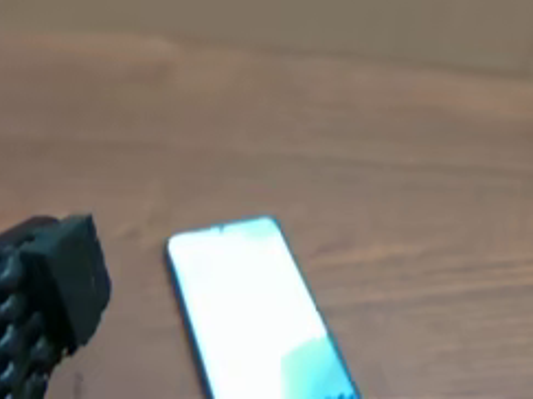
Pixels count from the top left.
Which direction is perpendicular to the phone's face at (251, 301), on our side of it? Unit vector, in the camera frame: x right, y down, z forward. x=0.09, y=-0.72, z=-0.69
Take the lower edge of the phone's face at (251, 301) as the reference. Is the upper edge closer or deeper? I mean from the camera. deeper
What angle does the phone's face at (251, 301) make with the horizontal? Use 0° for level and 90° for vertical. 1°
